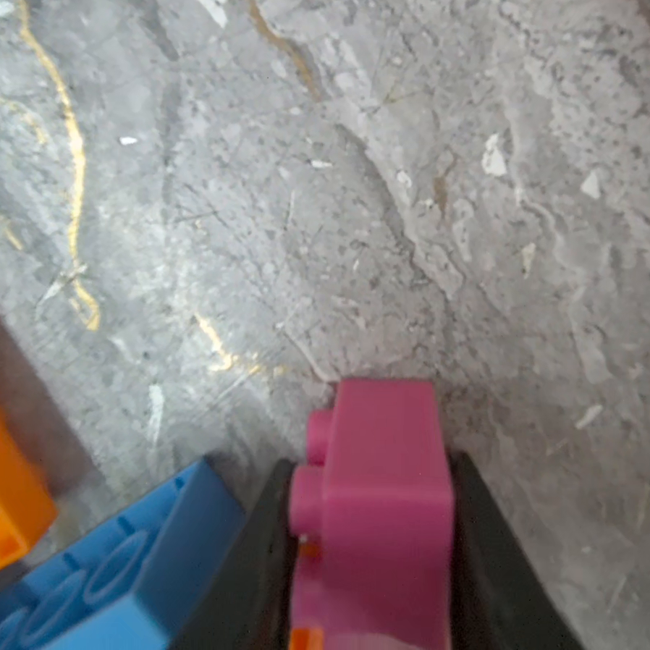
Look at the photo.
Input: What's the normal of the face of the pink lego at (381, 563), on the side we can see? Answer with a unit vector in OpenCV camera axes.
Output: [-0.10, 0.26, -0.96]
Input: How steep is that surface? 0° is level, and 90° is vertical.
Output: 7 deg.
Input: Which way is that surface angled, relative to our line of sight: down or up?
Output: Down.
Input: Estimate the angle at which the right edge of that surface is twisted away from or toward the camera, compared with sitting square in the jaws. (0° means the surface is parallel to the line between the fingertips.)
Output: Toward the camera by 2 deg.
